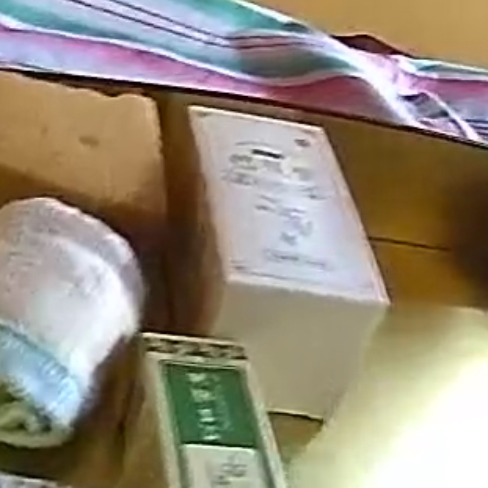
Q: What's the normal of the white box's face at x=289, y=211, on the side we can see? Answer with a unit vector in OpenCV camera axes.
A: (0.28, -0.77, -0.57)
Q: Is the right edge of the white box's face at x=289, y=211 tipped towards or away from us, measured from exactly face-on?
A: Away from us
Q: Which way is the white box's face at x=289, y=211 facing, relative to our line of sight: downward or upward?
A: Upward
